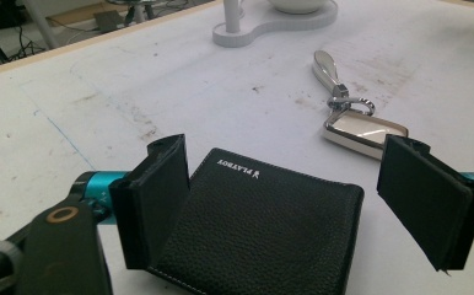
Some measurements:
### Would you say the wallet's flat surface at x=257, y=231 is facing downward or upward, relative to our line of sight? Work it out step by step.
Normal (right, down, forward): [-0.06, -0.71, -0.70]
Result: Up.

